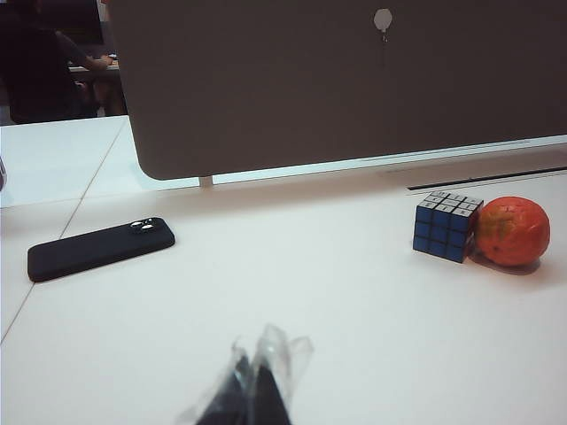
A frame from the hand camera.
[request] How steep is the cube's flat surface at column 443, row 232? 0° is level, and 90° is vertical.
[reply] 89 deg
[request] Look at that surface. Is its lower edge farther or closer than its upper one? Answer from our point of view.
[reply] Farther
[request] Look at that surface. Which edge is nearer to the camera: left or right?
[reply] Right
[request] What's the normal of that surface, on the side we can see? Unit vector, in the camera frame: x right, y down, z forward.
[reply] (-0.63, 0.36, -0.69)
